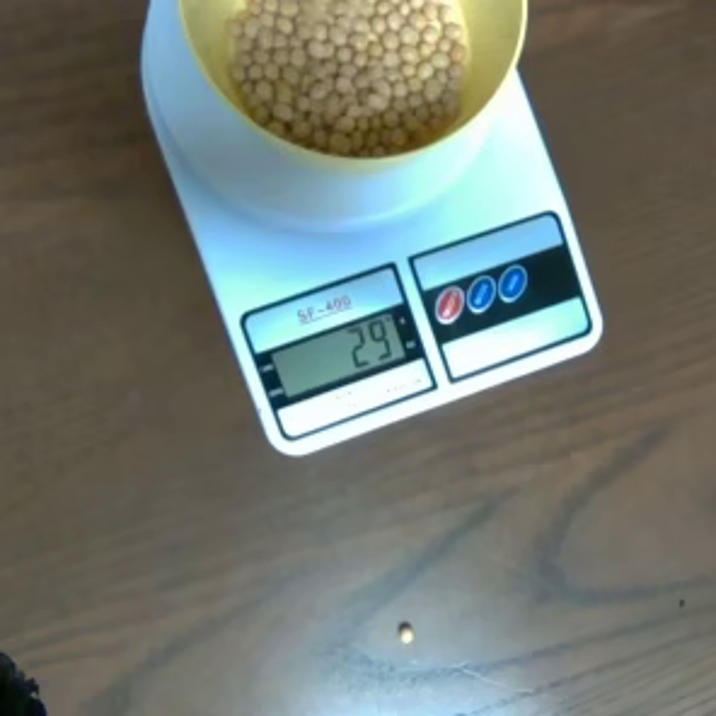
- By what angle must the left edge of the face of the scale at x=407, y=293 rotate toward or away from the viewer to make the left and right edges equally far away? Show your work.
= Normal (right, down, forward): x=0.08, y=-0.03, z=-1.00
Result: turn it away from the viewer by 8°
